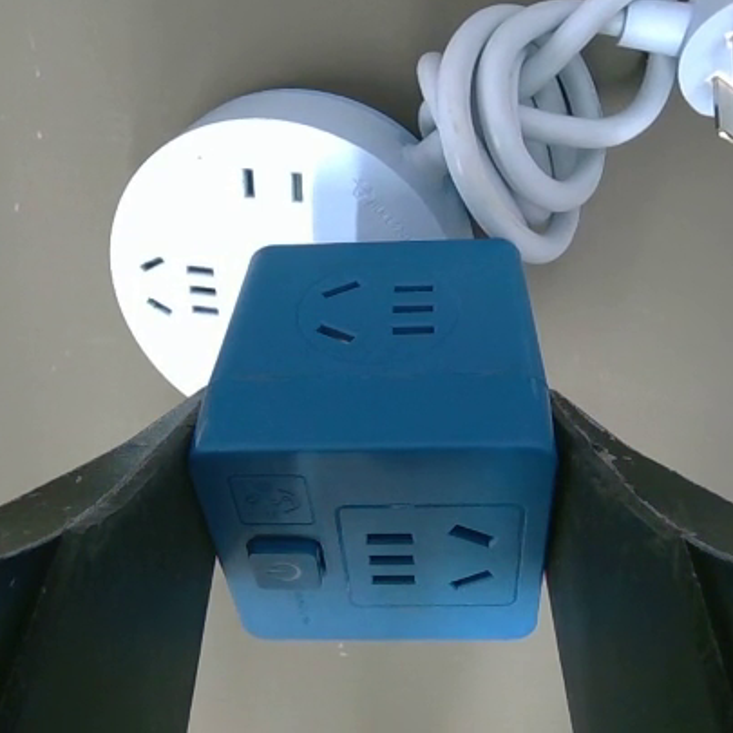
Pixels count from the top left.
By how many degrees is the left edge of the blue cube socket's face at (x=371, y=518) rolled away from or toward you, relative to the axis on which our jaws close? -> Away by 2°.
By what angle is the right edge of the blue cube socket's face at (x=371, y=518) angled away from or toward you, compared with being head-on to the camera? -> Toward by 5°.
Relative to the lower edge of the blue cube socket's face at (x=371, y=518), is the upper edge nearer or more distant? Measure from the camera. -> Nearer.
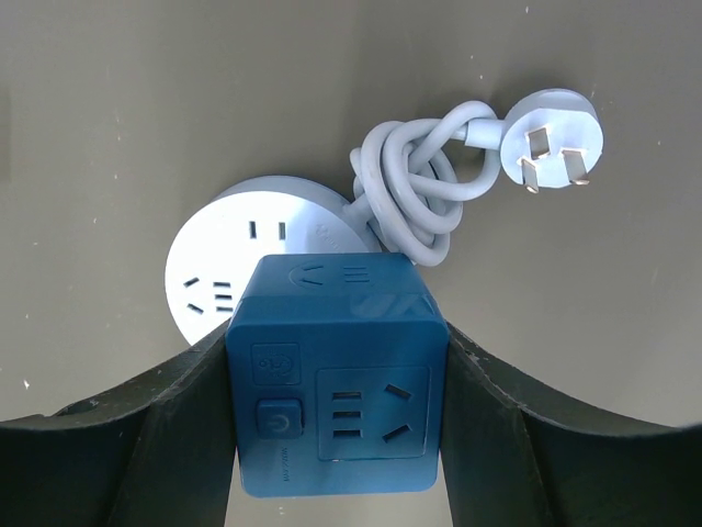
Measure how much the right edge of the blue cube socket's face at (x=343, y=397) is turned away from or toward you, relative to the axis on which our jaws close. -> Away by 2°.
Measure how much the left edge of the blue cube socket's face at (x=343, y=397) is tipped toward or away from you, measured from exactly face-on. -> Toward by 2°.
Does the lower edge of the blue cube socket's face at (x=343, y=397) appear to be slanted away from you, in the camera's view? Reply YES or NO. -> YES
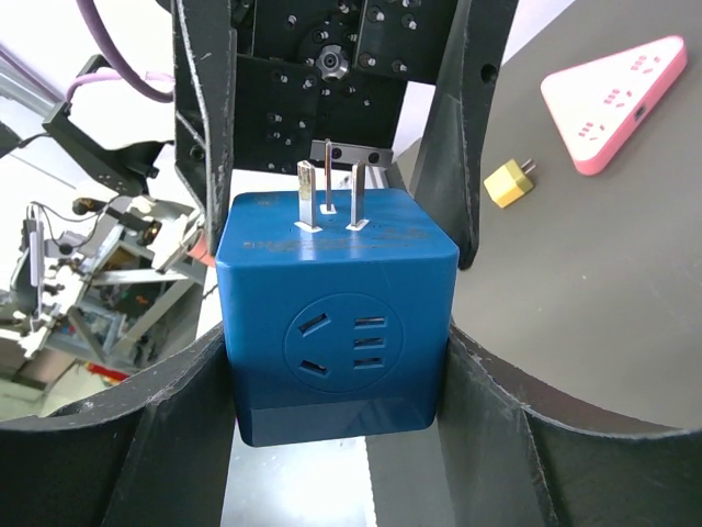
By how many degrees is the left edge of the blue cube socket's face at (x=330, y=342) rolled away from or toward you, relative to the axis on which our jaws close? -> Toward by 7°.
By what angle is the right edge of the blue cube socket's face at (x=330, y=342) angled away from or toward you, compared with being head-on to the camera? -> Away by 7°.
